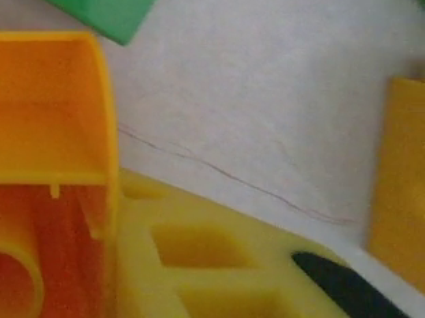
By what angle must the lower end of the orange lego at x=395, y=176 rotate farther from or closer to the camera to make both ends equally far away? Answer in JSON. {"turn": "closer", "degrees": 11}
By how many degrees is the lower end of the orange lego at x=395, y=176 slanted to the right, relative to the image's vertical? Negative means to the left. -7
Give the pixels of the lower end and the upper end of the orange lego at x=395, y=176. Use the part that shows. x=383, y=278 and x=408, y=79
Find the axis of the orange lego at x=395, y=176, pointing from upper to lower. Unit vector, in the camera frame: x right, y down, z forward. (-0.17, 0.96, 0.23)
